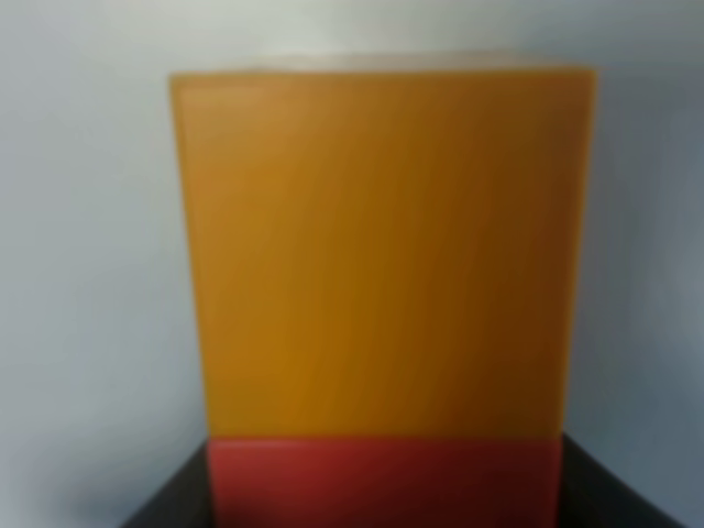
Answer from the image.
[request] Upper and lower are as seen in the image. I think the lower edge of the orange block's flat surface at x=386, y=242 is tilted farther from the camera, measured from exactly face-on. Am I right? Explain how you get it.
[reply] Normal (right, down, forward): (-0.02, 0.32, -0.95)
Result: yep
